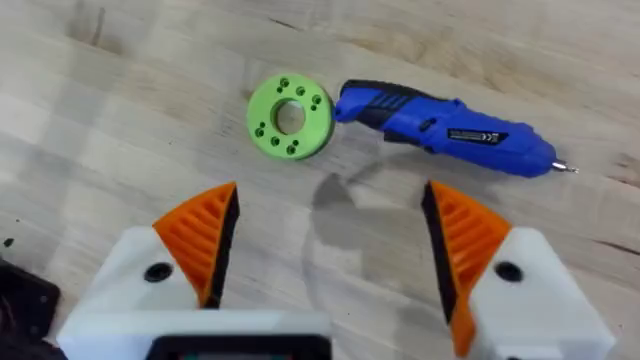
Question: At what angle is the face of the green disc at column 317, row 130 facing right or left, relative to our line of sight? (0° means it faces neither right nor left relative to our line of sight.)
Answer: Left by 10°

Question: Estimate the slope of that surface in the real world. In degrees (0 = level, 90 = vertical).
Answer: 1°

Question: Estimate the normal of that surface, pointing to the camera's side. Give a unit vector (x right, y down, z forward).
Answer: x=-0.17, y=0.05, z=-0.98

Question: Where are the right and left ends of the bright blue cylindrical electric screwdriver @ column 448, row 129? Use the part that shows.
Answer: column 576, row 172 and column 340, row 92

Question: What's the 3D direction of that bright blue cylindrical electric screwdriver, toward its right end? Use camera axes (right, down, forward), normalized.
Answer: x=0.94, y=0.34, z=-0.08

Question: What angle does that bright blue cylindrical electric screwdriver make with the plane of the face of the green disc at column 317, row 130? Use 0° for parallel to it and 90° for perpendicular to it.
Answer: 4°

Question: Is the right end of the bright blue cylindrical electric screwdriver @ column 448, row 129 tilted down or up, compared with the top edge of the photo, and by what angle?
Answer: Down by 19°

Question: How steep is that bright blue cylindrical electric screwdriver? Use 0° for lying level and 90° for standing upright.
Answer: 4°

